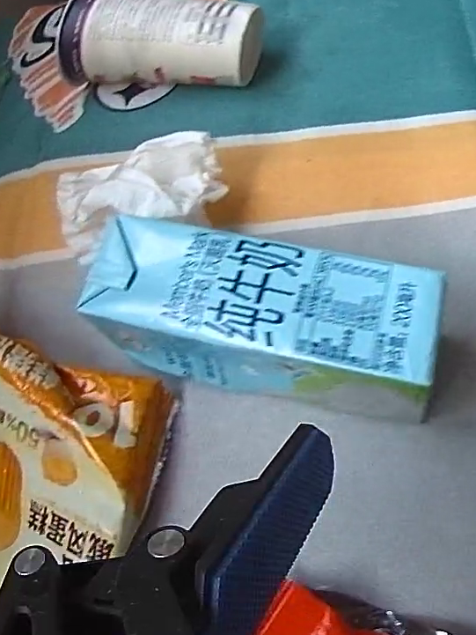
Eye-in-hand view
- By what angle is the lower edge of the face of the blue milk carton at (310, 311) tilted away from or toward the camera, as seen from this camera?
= 25° toward the camera
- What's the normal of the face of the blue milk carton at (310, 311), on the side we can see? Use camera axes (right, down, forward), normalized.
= (-0.22, -0.42, -0.88)
